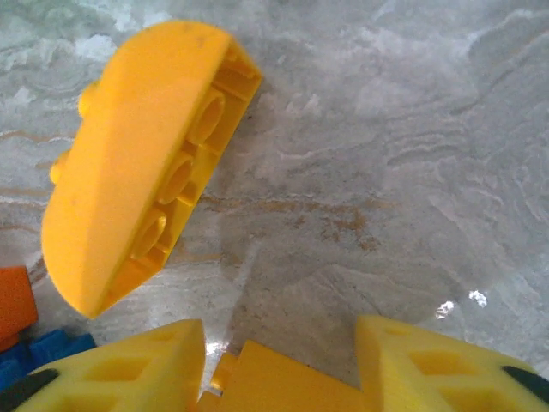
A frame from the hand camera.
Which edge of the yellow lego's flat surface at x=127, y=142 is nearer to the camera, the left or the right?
The right edge.
